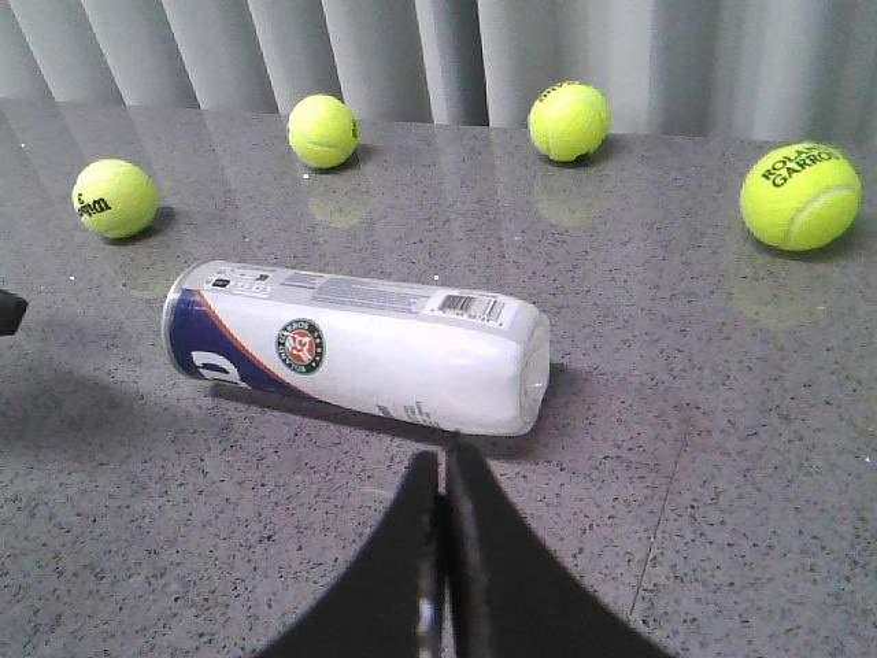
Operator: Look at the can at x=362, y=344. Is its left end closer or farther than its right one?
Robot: Farther.
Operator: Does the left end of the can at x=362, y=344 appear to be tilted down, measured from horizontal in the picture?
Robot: No.
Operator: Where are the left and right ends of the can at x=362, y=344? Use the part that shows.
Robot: x=163, y=310 and x=548, y=376
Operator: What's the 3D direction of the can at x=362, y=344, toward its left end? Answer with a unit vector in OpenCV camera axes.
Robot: (-0.93, -0.14, 0.35)
